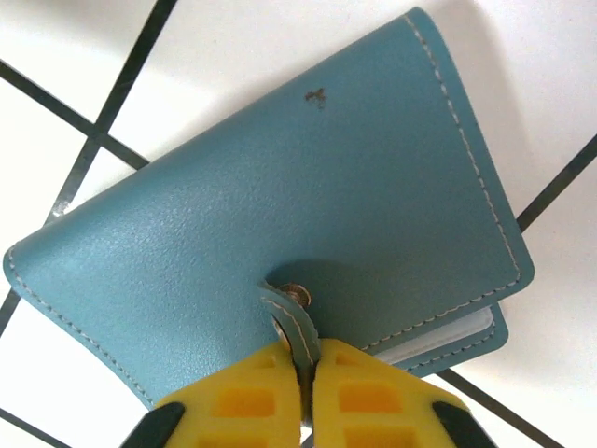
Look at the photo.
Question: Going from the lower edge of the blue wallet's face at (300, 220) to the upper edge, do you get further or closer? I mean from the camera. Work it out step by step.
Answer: Normal (right, down, forward): x=-0.02, y=0.33, z=-0.94
Result: Closer.

